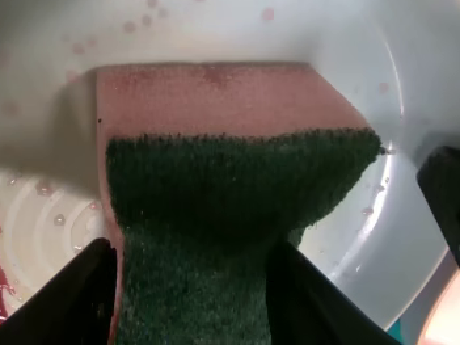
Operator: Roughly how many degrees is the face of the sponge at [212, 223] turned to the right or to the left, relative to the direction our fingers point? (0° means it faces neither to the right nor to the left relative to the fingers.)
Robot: right by 11°
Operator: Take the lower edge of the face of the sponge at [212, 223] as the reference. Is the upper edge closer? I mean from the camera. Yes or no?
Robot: yes
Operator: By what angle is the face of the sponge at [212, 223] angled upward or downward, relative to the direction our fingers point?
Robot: down by 2°
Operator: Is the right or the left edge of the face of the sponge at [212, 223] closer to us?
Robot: left
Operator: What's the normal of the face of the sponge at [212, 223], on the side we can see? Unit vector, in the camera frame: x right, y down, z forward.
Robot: [0.26, 0.58, -0.77]
